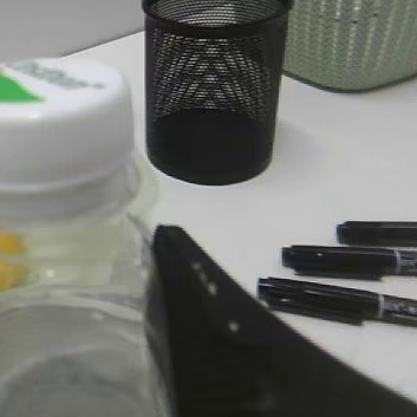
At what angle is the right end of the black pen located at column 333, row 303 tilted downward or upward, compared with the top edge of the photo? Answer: 8° downward
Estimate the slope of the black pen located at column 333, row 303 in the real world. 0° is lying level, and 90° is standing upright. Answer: 1°
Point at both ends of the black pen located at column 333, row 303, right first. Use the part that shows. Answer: column 416, row 314 and column 257, row 291
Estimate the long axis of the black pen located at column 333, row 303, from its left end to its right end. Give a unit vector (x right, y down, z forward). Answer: x=1.00, y=0.09, z=0.01
